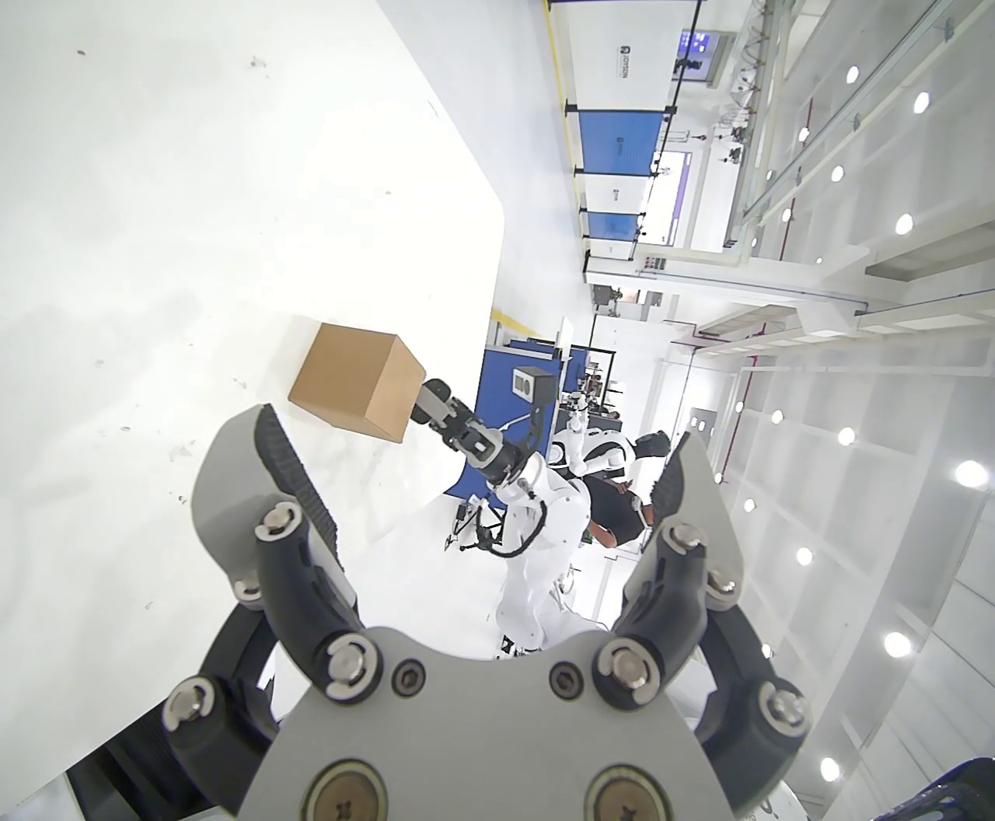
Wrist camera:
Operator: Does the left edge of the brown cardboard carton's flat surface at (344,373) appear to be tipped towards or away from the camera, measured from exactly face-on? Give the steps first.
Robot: Normal (right, down, forward): [-0.09, -0.29, -0.95]
Result: Away from the camera.
